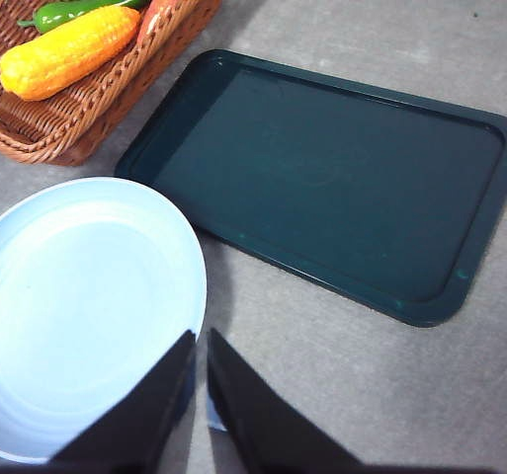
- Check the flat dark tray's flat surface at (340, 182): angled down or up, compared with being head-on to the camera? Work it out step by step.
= Normal (right, down, forward): (-0.14, -0.44, -0.89)
Result: Up
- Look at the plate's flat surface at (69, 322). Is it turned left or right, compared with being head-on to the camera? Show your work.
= Normal (right, down, forward): (-0.14, -0.44, -0.89)
Result: Left
